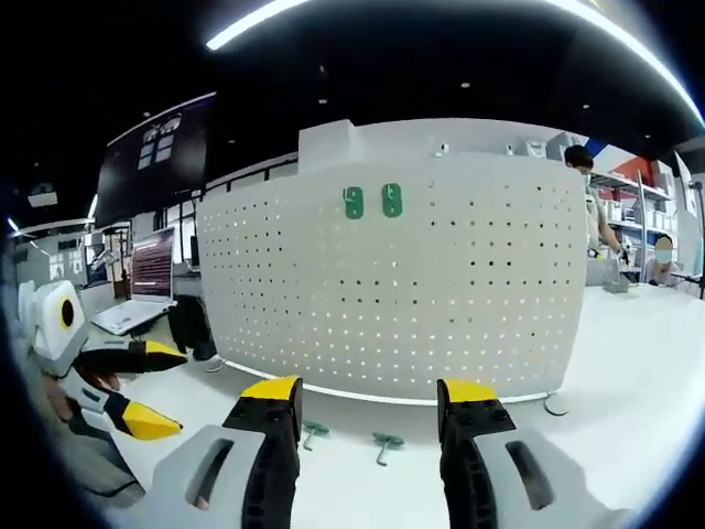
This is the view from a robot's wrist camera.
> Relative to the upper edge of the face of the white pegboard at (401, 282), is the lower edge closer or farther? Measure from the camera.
Farther.
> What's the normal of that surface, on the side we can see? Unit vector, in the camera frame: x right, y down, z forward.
[-0.32, 0.13, -0.94]
